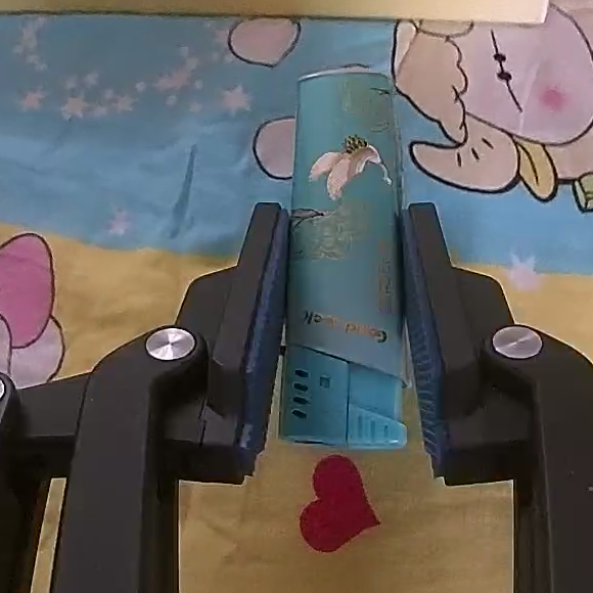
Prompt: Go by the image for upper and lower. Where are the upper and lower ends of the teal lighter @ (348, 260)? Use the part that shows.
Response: (350, 70) and (346, 448)

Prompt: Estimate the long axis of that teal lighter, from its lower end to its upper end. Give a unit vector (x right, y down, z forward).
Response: [0.05, -0.96, 0.27]

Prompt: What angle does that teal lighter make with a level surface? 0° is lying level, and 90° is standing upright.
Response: 7°

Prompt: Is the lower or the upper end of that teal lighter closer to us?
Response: Lower

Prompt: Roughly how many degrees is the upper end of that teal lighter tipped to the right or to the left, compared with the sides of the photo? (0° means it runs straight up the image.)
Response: 1° right

